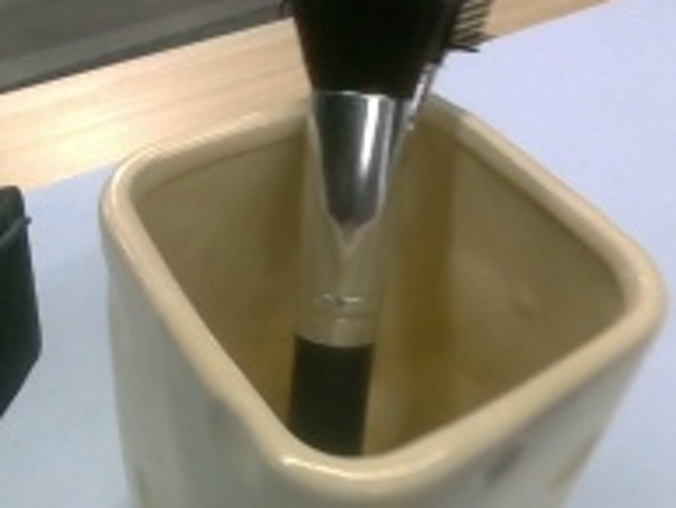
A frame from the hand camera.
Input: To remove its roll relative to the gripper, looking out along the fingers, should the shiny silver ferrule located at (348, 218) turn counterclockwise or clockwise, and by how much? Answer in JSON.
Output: {"turn": "counterclockwise", "degrees": 4}
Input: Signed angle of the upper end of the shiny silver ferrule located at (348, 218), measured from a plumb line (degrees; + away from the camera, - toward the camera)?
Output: 32
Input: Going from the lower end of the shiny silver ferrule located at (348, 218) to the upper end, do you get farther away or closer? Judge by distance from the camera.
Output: closer
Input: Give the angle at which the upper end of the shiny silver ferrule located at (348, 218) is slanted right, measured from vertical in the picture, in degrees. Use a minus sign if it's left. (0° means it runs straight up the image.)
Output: 4
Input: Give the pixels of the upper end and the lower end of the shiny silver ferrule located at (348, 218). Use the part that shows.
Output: (356, 93) and (339, 346)
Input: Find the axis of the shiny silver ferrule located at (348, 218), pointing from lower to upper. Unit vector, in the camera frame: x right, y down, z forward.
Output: x=0.07, y=-0.97, z=-0.22
